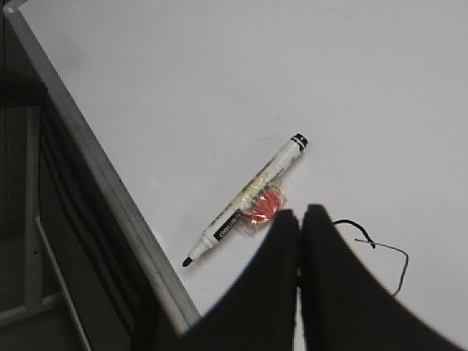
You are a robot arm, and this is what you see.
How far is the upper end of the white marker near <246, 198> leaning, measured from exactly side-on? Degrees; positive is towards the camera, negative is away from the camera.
-7
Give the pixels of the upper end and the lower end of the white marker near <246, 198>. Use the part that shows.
<303, 136> and <183, 266>
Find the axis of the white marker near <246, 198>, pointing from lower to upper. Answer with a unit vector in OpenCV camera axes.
x=0.68, y=-0.72, z=0.13
